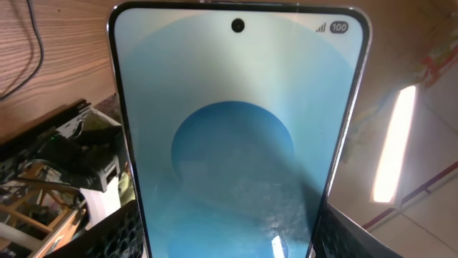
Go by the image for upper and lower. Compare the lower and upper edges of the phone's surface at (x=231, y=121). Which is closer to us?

The upper edge.

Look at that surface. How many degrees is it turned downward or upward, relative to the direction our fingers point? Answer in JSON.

{"direction": "up", "degrees": 2}

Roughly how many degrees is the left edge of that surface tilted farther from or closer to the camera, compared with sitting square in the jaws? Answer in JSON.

{"direction": "farther", "degrees": 1}

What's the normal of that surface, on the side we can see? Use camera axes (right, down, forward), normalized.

(-0.02, 0.40, -0.92)

